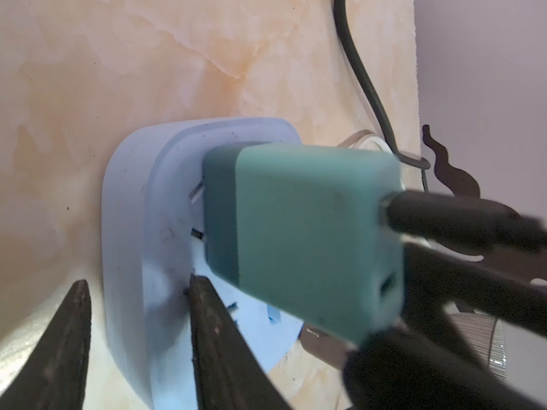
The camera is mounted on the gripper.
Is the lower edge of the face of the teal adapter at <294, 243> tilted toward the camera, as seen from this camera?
no
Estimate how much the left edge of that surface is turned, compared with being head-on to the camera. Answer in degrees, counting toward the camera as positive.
-27
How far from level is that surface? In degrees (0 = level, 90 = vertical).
87 degrees
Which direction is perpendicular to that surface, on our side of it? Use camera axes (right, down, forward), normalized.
(-0.47, 0.21, -0.85)
